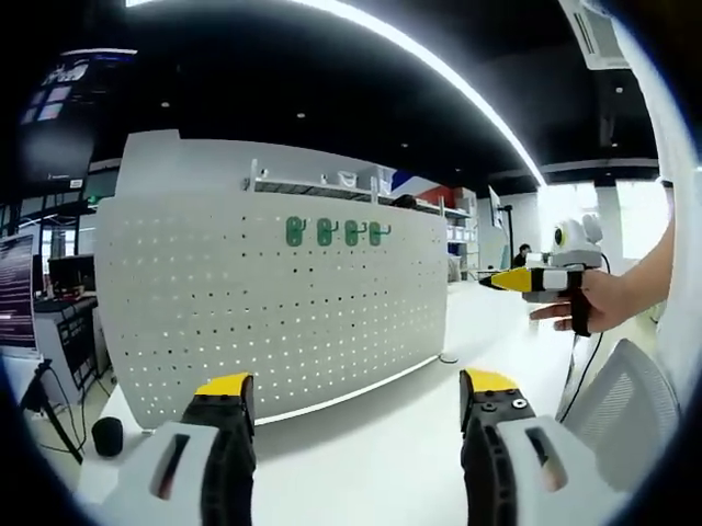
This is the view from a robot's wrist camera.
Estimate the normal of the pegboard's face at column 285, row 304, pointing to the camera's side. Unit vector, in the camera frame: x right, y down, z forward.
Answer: x=0.55, y=0.03, z=-0.83
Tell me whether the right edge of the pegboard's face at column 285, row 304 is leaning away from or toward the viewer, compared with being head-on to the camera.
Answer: Away from the viewer
